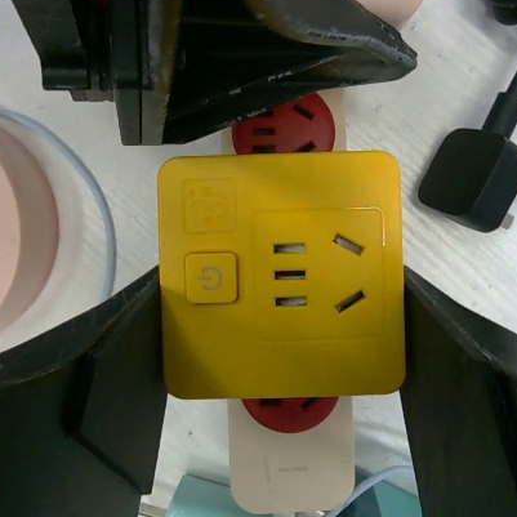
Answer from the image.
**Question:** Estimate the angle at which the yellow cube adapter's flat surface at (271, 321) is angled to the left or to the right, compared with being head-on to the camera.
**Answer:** To the left by 2 degrees

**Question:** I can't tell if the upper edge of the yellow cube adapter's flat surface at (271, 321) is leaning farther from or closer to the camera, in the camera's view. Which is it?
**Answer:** Closer to the camera

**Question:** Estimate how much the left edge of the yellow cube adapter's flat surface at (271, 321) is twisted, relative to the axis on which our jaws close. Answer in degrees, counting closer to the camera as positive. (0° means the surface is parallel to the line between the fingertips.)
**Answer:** 0

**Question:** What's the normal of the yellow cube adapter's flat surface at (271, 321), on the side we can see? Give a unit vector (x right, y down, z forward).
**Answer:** (-0.05, 0.10, -0.99)

